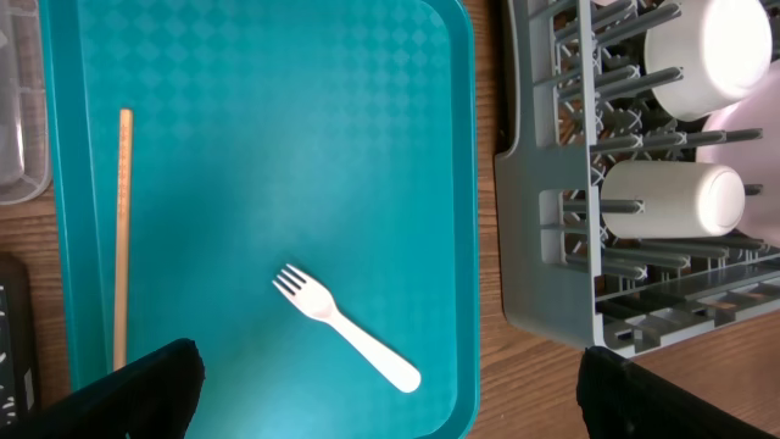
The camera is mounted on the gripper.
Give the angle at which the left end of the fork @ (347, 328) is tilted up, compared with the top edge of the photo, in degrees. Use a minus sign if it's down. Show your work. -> Ends: left (280, 272); right (417, 387)
Result: 40
